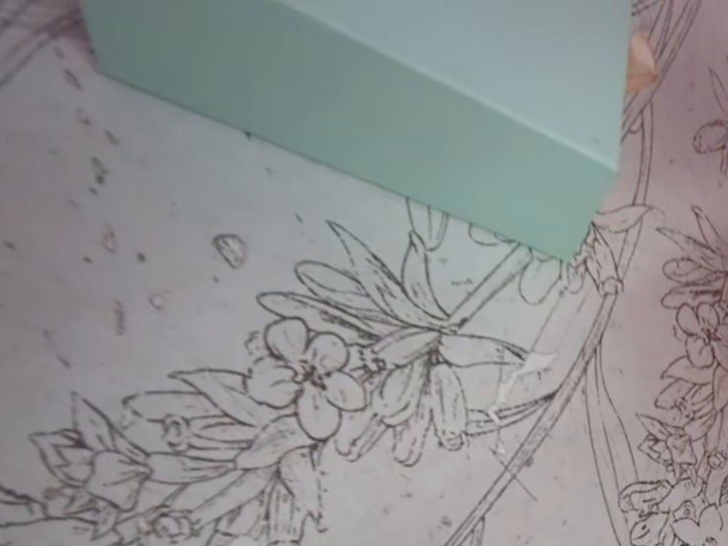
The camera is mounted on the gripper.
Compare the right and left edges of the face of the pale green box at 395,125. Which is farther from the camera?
Left.
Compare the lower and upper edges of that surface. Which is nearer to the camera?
Upper.
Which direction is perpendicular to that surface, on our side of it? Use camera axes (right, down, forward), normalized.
x=-0.23, y=0.85, z=-0.47
